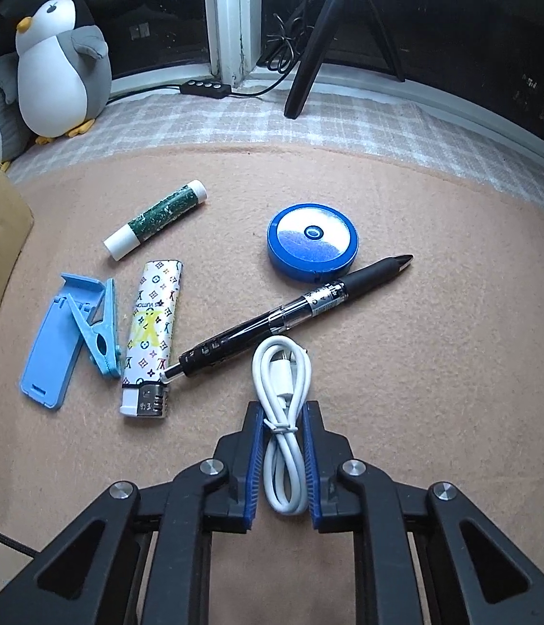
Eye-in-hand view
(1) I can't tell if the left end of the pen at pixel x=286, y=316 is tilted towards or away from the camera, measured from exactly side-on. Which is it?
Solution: towards the camera
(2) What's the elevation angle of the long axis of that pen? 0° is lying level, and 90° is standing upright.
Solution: 1°
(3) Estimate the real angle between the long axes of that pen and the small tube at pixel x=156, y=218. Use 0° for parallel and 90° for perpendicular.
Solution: 15°
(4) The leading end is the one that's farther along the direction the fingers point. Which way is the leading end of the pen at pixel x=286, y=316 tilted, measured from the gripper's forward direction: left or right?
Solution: right
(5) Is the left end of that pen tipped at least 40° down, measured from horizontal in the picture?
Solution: no
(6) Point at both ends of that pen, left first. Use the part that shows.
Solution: x=159, y=377 and x=413, y=257
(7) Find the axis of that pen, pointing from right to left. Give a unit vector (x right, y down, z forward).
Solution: [-0.88, 0.41, -0.22]
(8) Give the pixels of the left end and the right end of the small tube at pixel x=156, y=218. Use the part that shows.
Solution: x=110, y=253 and x=204, y=187
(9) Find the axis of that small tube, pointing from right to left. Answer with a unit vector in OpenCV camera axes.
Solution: [-0.74, 0.62, -0.28]
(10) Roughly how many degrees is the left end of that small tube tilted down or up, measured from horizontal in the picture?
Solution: 35° down
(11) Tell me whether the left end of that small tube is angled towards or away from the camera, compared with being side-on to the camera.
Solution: towards the camera
